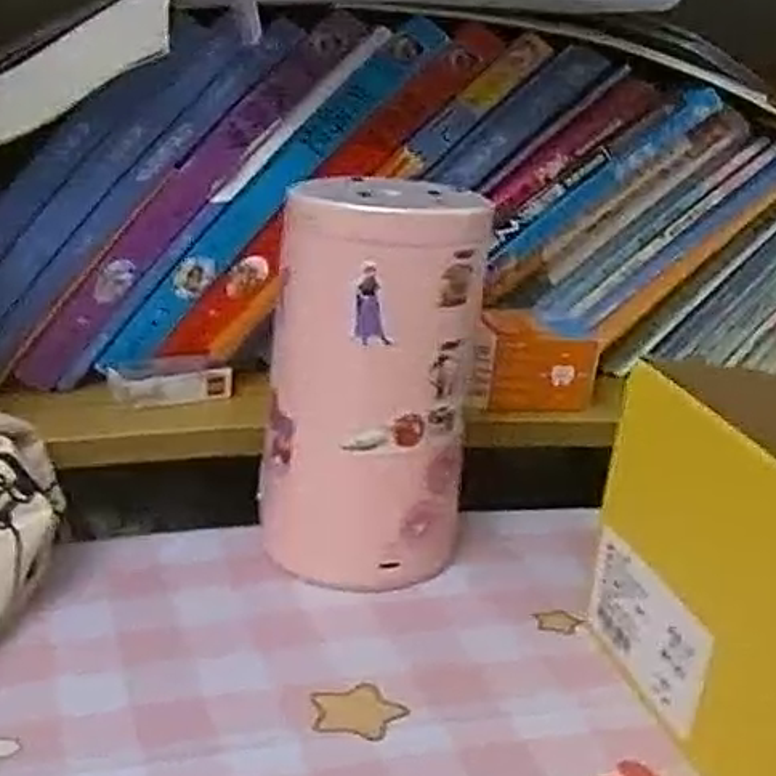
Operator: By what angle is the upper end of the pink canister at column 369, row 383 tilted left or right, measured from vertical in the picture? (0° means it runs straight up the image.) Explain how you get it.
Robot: Ends: upper column 391, row 179; lower column 354, row 588
Result: right by 5°
